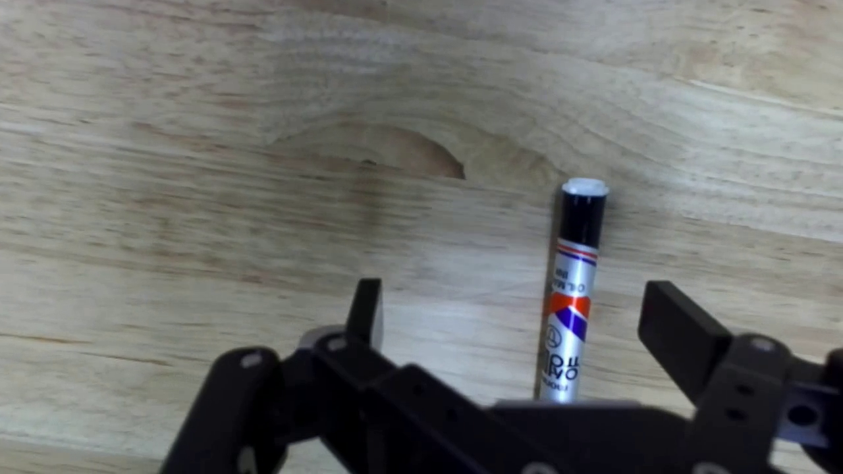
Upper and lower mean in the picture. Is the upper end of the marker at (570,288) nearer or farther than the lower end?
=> nearer
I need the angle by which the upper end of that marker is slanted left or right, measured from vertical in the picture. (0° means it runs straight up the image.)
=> right by 7 degrees
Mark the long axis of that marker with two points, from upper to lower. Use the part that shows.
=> (584,178) and (557,402)
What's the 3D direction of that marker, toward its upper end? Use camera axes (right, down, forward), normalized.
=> [0.02, -0.96, -0.28]
